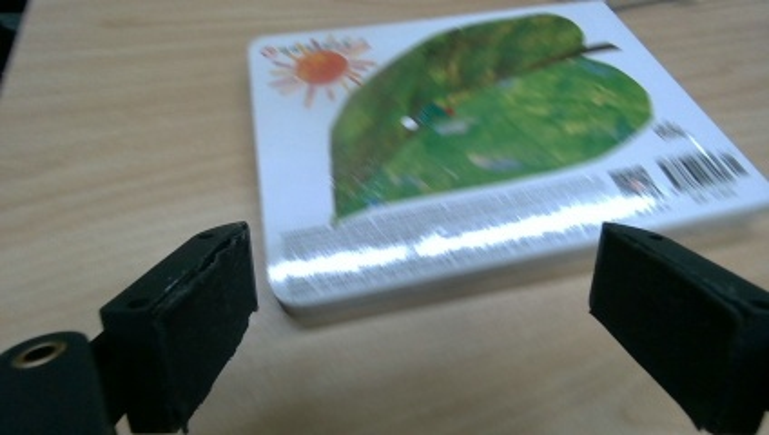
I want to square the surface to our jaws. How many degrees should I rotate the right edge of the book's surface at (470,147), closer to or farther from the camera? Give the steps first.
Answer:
Normal (right, down, forward): x=0.03, y=-0.49, z=-0.87
Line between the fingertips: x=1.00, y=0.00, z=0.00
Result: turn it 2 degrees closer to the camera
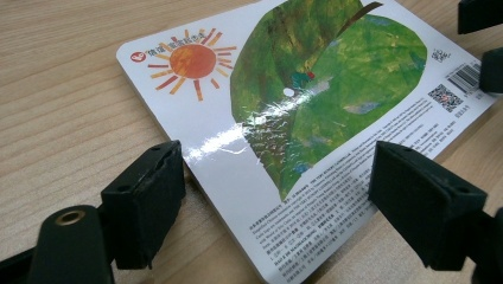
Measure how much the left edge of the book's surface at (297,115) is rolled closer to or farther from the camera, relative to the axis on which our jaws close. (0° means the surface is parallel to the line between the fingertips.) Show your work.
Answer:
Normal (right, down, forward): x=0.13, y=-0.45, z=-0.88
Line between the fingertips: x=1.00, y=0.00, z=0.00
Result: 8 degrees closer to the camera
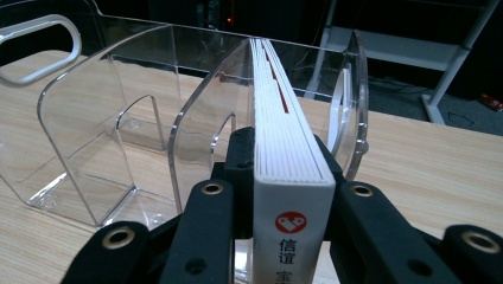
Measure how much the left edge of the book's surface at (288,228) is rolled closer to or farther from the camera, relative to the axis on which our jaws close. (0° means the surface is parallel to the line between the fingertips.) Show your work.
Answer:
Normal (right, down, forward): x=0.01, y=0.48, z=-0.88
Line between the fingertips: x=1.00, y=0.01, z=0.01
Result: 0 degrees
